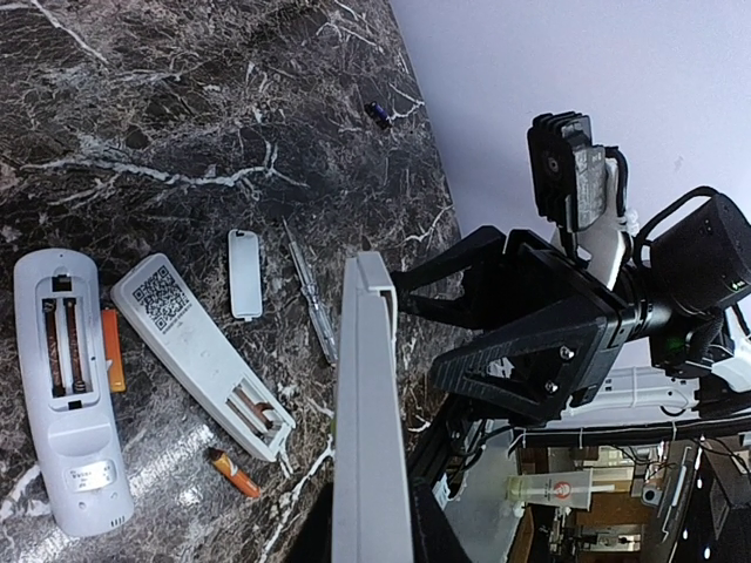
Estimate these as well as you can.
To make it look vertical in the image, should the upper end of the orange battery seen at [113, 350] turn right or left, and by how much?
Turn it 8° right
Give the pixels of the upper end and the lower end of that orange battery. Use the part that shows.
[108, 309] and [119, 391]
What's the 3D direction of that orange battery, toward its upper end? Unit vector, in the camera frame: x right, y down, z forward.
(-0.13, -0.99, 0.05)
